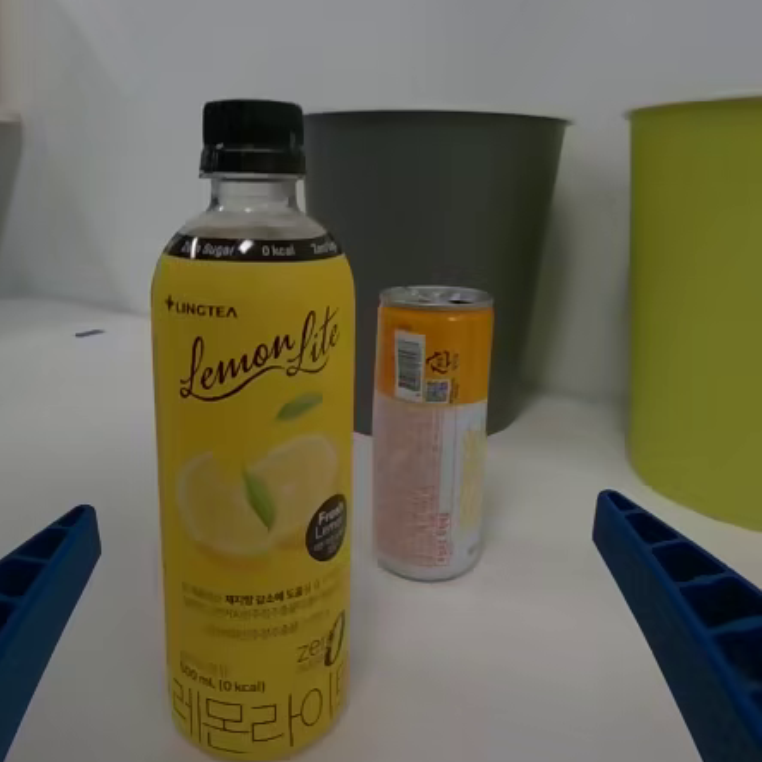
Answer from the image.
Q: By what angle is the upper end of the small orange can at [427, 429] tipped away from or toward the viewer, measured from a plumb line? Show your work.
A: Ends: upper [427, 286]; lower [426, 581]
Axis, lower to upper (right, down, forward): x=-0.01, y=-0.96, z=-0.30
Up: x=0.03, y=-0.95, z=-0.30
Result: 0°
